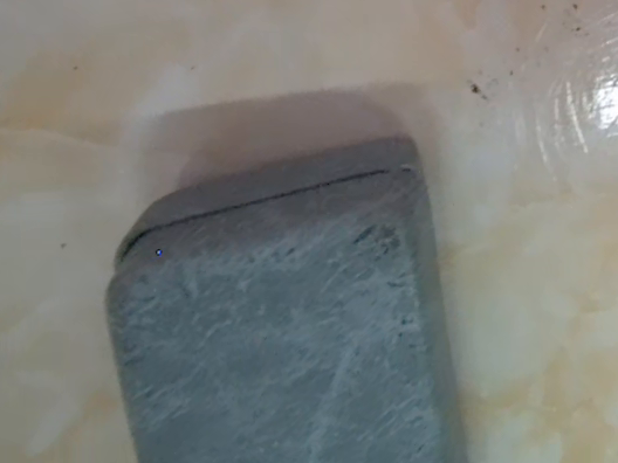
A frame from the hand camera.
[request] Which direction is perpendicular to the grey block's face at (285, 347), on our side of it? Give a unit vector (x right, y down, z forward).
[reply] x=-0.18, y=0.58, z=-0.79
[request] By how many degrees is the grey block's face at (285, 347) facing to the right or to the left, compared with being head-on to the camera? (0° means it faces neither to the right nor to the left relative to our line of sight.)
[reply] to the left by 12°
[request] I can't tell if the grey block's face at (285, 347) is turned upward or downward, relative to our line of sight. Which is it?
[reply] downward
